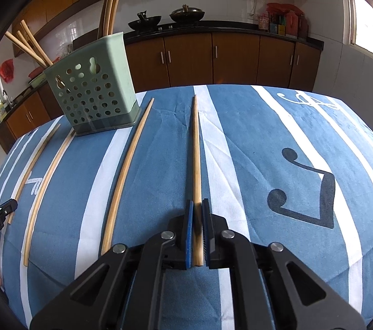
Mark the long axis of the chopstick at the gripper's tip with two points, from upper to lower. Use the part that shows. (x=195, y=95) and (x=198, y=266)
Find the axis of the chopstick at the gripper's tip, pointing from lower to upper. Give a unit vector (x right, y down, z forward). (0.03, -0.74, 0.67)
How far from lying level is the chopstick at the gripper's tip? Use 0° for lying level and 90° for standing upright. 2°
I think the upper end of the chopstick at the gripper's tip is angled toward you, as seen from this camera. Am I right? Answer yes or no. no
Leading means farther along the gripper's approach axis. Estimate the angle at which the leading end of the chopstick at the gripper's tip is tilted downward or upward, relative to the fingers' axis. upward by 33°
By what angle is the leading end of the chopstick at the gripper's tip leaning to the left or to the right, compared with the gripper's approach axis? to the left by 1°
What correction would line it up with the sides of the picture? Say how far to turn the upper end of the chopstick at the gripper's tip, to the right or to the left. turn it to the right by 1°
